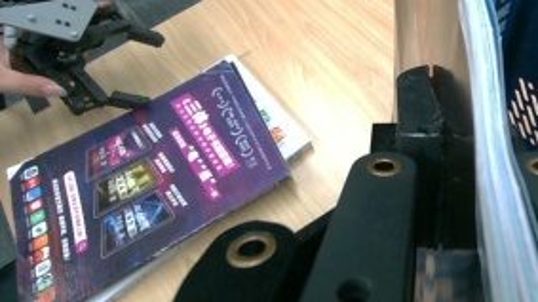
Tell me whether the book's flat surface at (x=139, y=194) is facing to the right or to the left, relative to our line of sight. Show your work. Normal (right, down, forward): x=-0.30, y=-0.44, z=-0.85
Result: to the left
